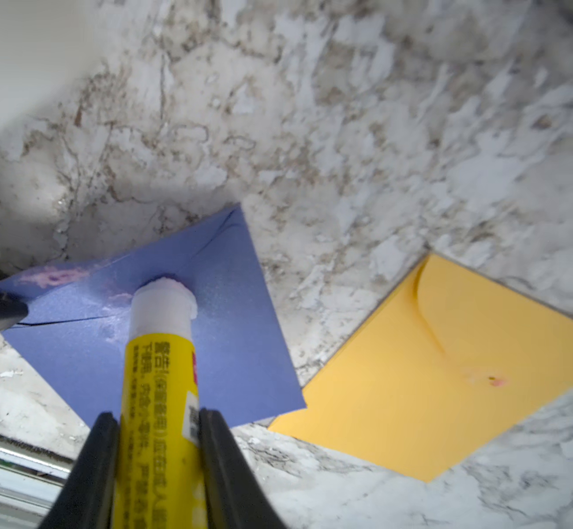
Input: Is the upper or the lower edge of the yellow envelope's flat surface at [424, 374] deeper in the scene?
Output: lower
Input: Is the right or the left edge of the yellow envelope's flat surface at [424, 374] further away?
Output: right
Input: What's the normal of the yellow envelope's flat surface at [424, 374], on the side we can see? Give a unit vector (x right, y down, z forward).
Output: x=0.33, y=0.51, z=-0.80
